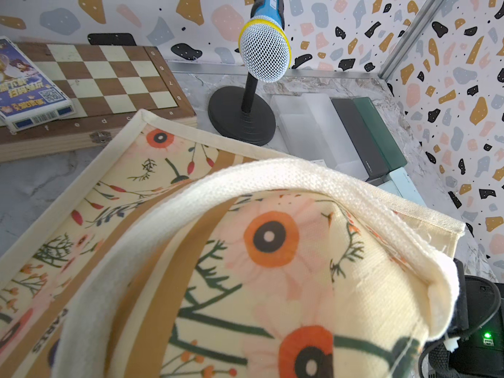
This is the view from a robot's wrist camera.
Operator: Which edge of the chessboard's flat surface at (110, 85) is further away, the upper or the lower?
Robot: upper
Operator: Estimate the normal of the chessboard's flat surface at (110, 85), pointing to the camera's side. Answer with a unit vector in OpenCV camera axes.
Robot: (0.21, -0.47, -0.86)
